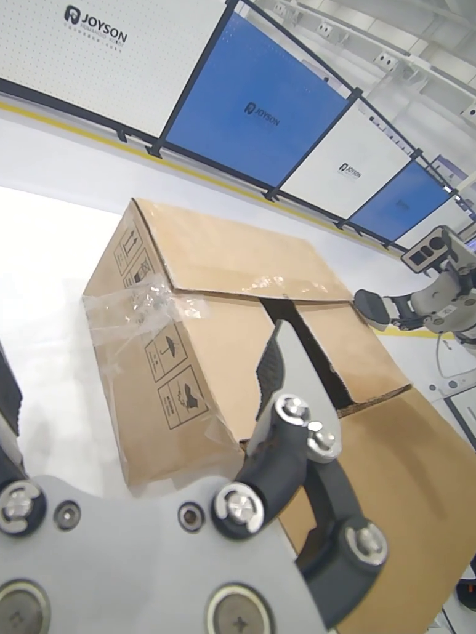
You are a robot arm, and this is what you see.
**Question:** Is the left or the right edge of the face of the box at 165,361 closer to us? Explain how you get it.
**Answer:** Normal (right, down, forward): x=-0.64, y=-0.03, z=-0.77
Result: the right edge

